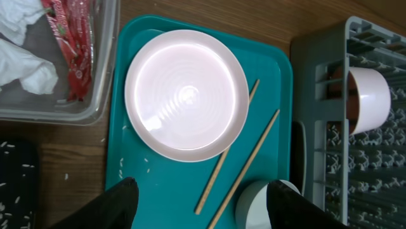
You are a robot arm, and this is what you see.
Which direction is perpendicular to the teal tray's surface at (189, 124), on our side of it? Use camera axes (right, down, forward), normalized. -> [0.42, -0.02, -0.91]
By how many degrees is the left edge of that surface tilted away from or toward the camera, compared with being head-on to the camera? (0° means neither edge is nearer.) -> Toward the camera by 21°
